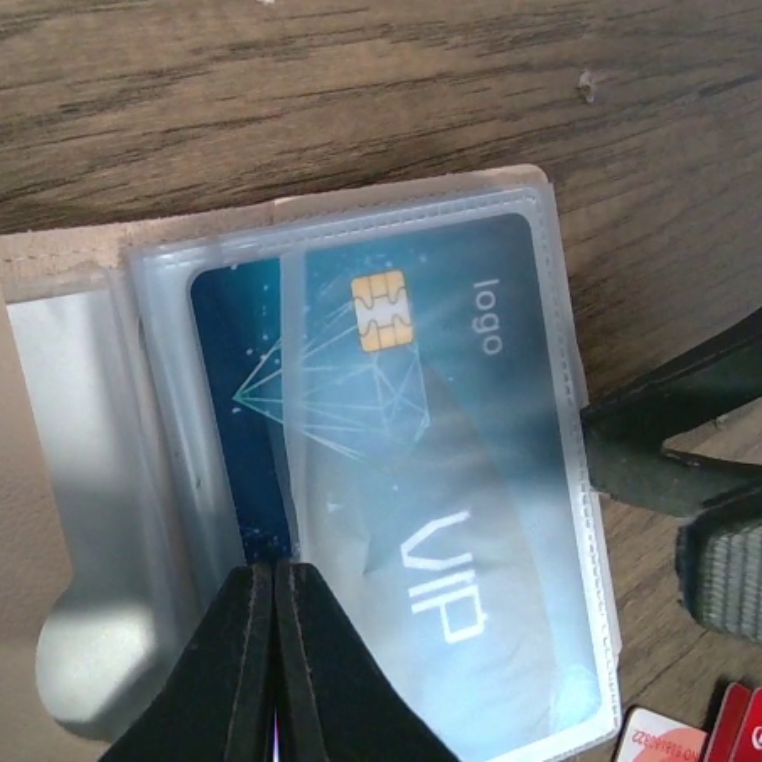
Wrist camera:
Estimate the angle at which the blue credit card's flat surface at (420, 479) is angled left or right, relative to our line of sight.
right by 28°
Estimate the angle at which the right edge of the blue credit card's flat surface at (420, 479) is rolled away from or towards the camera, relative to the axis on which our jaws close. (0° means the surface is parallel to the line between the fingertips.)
away by 15°
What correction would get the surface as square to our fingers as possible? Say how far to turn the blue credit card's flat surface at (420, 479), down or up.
turn it down by 21°
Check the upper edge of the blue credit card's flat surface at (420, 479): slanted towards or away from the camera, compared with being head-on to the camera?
towards
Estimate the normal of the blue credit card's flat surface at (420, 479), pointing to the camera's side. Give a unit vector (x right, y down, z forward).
[0.41, 0.08, -0.91]
